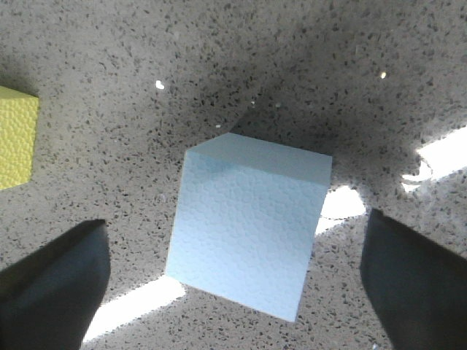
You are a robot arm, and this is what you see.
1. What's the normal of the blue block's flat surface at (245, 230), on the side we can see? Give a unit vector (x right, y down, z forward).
(-0.28, 0.21, -0.94)
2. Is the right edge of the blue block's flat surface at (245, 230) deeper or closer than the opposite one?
Closer
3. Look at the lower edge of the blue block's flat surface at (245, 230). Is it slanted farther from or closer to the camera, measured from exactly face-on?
Farther from the camera
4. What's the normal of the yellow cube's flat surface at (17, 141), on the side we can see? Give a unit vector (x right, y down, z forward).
(0.93, 0.31, -0.20)
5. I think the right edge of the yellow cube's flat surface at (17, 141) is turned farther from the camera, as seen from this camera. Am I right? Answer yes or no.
Yes
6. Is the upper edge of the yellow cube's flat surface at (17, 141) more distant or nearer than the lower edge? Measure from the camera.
Nearer
